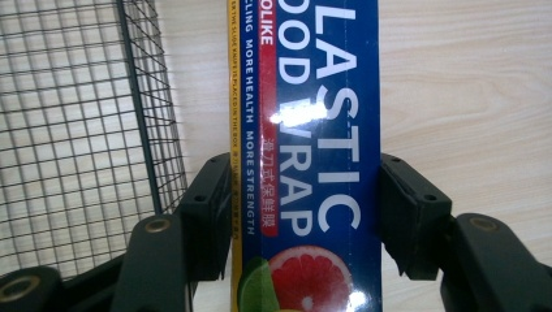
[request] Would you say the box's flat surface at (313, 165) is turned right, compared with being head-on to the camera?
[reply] Yep
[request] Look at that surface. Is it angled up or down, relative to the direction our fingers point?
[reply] Up
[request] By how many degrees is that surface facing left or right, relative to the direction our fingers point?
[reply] Right by 10 deg
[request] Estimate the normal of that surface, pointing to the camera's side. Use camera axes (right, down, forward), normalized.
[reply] (0.16, -0.09, -0.98)
